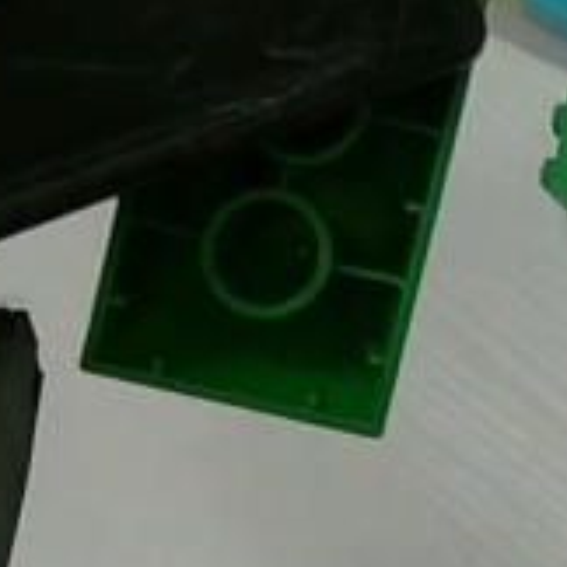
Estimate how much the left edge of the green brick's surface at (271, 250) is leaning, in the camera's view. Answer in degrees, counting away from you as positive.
4
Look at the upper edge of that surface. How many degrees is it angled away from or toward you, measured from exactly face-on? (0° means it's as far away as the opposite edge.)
4° toward.
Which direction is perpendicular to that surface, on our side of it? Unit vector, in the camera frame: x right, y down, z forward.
x=-0.05, y=0.10, z=-0.99
